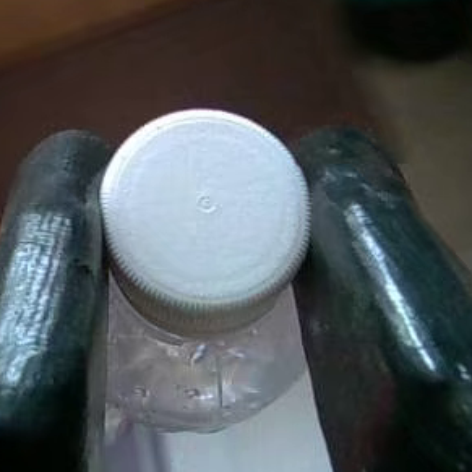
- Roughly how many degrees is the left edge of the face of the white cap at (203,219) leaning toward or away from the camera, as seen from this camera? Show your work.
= Normal (right, down, forward): [0.09, -0.32, -0.94]
Result: 3 degrees toward the camera
